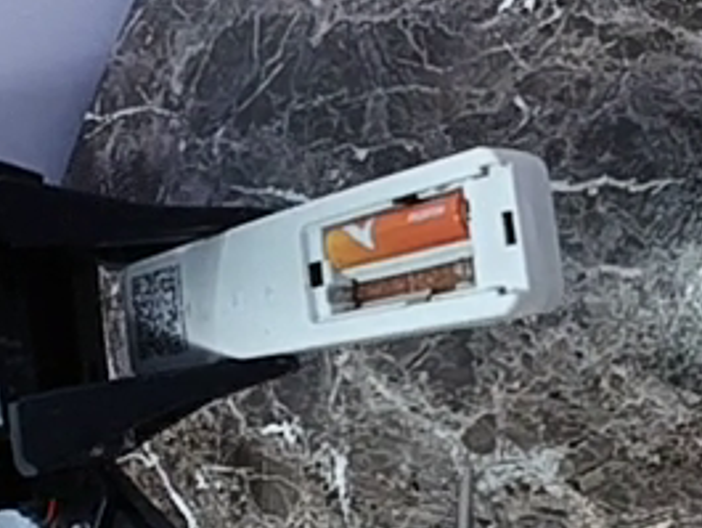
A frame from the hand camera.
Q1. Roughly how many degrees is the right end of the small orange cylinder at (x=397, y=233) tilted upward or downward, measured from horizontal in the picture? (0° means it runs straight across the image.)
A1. 14° upward

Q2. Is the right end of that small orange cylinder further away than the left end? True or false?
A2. false

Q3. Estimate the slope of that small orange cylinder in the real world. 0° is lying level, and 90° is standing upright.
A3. 1°

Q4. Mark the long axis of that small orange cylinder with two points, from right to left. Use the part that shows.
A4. (x=469, y=214) and (x=325, y=252)

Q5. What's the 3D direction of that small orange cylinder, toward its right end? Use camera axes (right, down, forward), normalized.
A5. (0.70, -0.17, -0.69)

